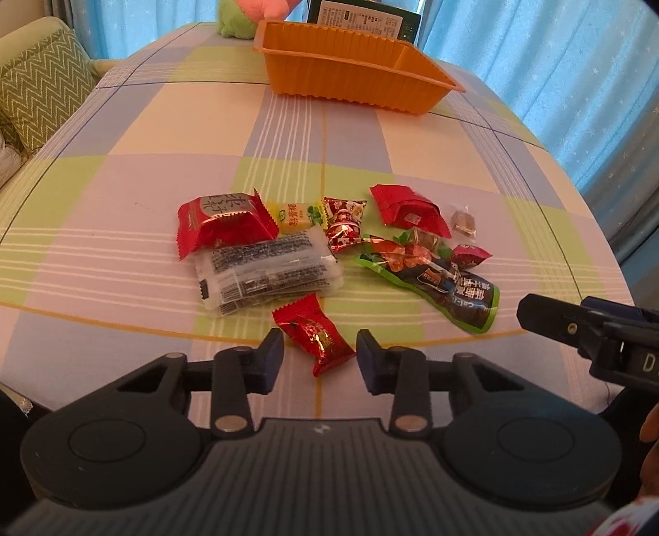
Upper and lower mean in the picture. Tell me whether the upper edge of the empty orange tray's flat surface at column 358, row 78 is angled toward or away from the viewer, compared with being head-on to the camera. toward
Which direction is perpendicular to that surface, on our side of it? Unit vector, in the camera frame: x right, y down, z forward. (0.03, 0.96, -0.27)
